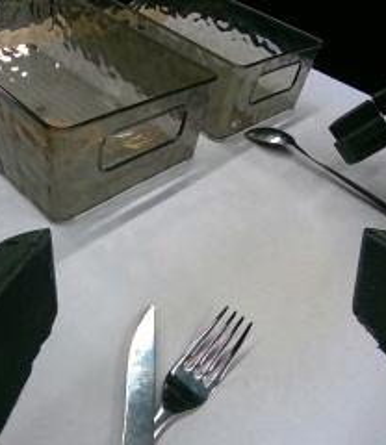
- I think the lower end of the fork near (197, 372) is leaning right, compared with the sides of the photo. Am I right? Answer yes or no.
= no
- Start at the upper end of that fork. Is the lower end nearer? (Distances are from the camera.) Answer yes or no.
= yes
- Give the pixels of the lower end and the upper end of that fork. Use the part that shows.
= (151, 435) and (240, 315)
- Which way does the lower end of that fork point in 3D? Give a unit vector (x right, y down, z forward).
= x=-0.53, y=0.47, z=-0.71
